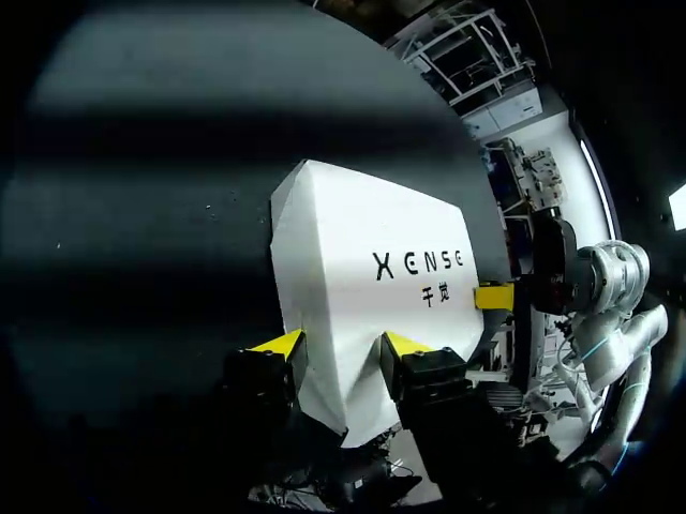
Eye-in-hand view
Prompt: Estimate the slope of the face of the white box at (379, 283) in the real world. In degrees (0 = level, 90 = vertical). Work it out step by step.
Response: Normal (right, down, forward): [0.62, -0.18, -0.76]
Up: [0.61, -0.20, -0.77]
Result: 1 degree

